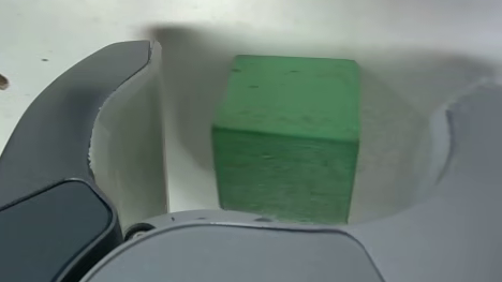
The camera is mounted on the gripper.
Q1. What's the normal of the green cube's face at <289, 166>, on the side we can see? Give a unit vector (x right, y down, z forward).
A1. [-0.11, 0.62, -0.77]

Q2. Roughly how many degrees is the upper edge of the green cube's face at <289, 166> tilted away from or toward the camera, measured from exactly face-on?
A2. Toward the camera by 42°.

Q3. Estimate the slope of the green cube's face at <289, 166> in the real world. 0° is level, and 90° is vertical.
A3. 5°.

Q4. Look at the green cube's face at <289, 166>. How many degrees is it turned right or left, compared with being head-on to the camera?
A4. Left by 4°.

